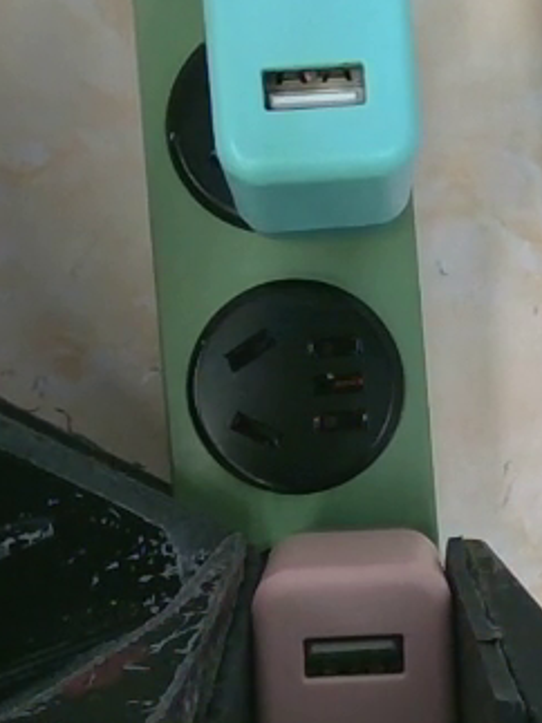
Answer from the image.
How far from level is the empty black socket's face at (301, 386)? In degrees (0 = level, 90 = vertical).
1 degree.
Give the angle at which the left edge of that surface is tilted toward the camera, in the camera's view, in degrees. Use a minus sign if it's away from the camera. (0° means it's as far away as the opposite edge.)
-4
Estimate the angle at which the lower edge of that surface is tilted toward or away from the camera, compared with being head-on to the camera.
Toward by 1 degree.
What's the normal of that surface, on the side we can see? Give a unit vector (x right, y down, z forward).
x=-0.09, y=-0.04, z=-0.99
